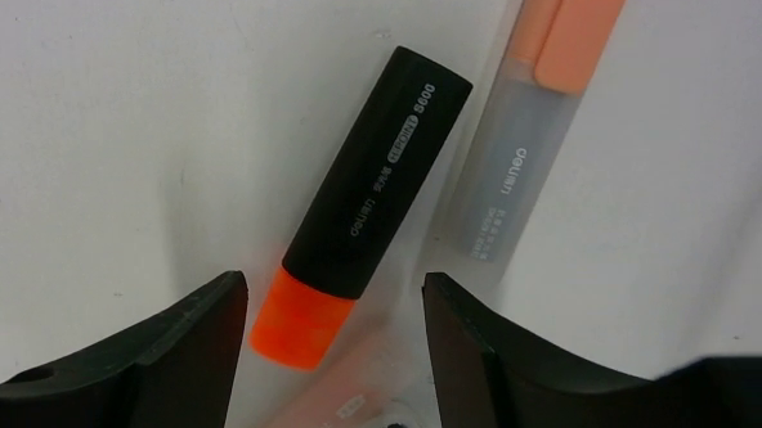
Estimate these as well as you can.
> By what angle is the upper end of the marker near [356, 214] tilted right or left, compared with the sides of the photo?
right by 29°
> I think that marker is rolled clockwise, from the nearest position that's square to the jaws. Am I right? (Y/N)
Y
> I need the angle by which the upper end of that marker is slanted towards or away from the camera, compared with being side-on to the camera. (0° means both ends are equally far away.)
towards by 17°
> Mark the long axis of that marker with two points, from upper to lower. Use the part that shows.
[438, 63] and [275, 362]
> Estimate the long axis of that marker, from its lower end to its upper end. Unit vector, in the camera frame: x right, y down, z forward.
(0.47, -0.85, -0.24)
